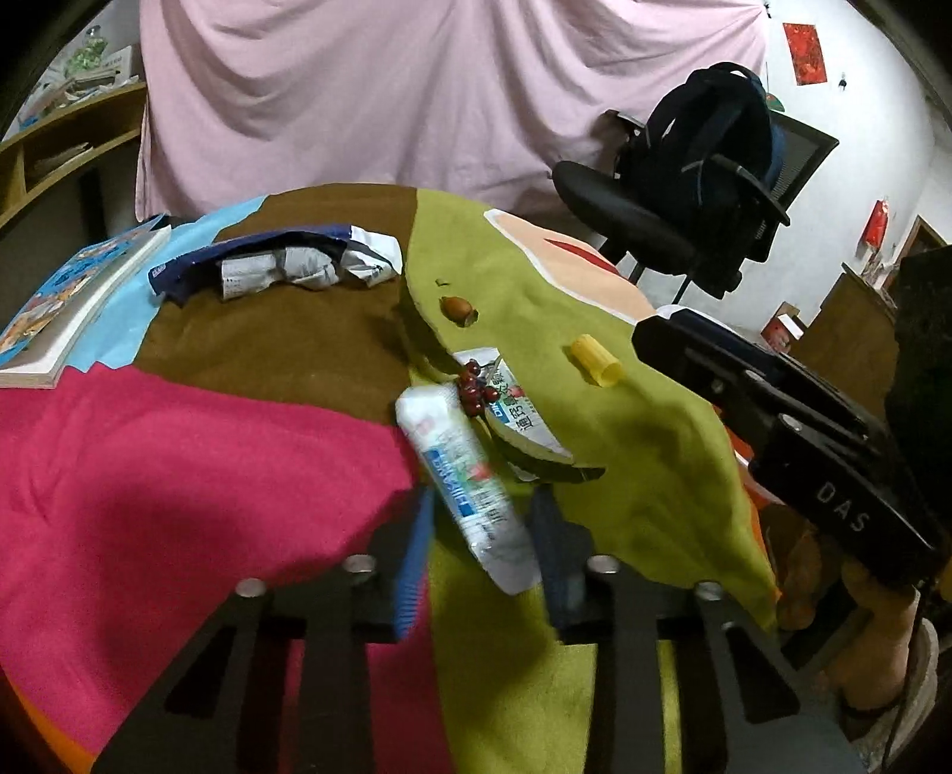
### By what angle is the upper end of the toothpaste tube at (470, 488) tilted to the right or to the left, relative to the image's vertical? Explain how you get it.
Ends: upper (417, 384); lower (526, 590)
Result: 28 degrees left

